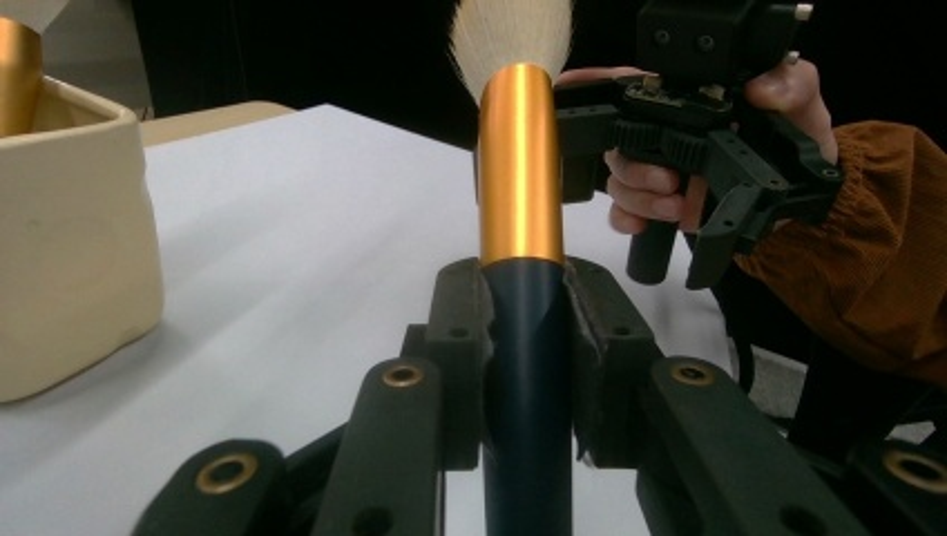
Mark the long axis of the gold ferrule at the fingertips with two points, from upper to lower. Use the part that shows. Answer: (518, 63) and (520, 263)
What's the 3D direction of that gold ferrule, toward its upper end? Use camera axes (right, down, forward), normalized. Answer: (0.02, -0.96, 0.29)
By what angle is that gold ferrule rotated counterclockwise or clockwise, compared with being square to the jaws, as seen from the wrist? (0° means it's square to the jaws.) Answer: 1° clockwise
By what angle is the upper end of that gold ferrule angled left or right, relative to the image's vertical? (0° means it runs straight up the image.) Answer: 0°
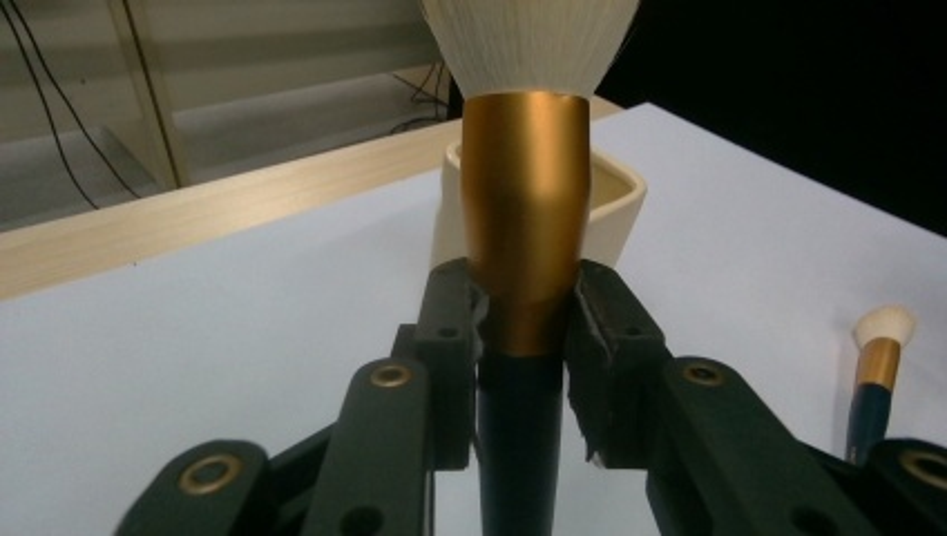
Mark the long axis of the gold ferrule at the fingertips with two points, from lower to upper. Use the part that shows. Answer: (527, 356) and (529, 92)
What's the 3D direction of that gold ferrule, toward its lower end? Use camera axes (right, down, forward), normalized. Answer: (0.01, 0.99, 0.10)
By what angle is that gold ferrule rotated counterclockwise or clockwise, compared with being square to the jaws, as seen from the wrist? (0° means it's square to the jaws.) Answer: 0°
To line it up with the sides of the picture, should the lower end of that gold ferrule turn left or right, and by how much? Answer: 0°
